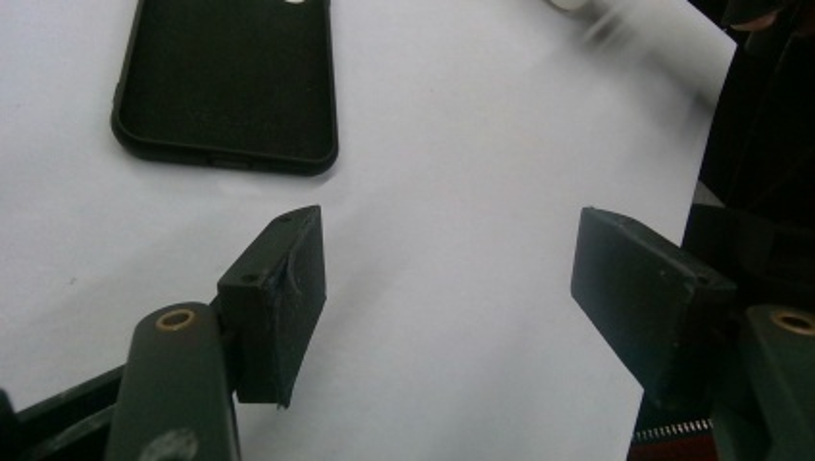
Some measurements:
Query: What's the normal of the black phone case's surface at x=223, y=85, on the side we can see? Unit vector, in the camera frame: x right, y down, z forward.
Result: (0.34, -0.48, -0.81)
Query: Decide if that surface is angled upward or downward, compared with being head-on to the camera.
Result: upward
